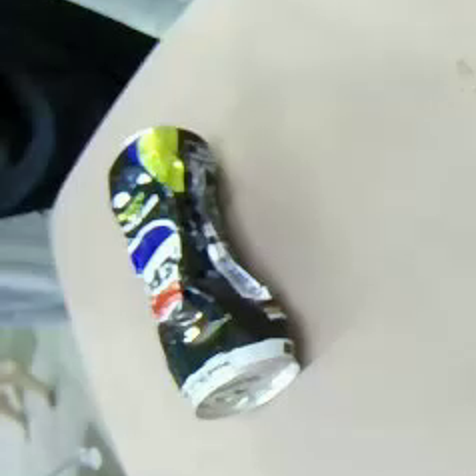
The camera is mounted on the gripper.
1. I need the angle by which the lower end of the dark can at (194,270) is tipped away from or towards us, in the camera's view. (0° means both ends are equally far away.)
25° towards
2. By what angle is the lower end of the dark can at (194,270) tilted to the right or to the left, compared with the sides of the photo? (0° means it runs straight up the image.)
21° right
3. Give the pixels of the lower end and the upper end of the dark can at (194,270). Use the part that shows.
(254,407) and (145,129)
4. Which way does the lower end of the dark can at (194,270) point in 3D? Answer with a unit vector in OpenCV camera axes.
x=0.36, y=0.83, z=-0.42
